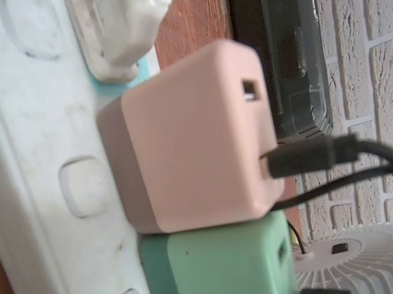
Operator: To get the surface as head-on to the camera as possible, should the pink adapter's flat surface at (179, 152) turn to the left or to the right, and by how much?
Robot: turn it 27° right
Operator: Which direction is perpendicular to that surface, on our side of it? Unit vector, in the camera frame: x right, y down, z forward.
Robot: x=-0.40, y=0.09, z=-0.91
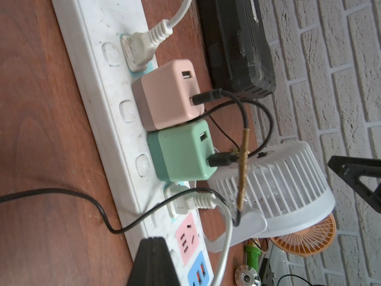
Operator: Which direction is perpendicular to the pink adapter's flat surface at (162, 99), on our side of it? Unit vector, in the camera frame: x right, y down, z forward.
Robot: x=-0.42, y=0.30, z=-0.86
